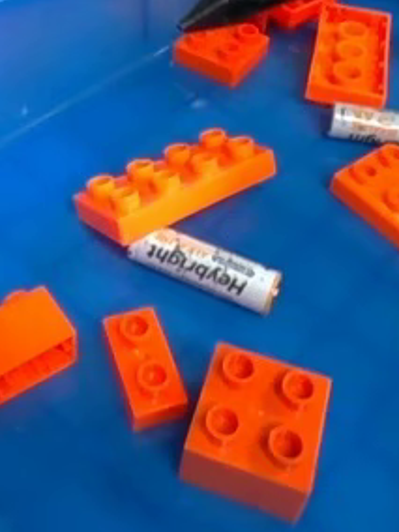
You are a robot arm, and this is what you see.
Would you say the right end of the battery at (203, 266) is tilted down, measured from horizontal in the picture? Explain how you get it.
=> Ends: right (277, 296); left (132, 237)
Result: Yes
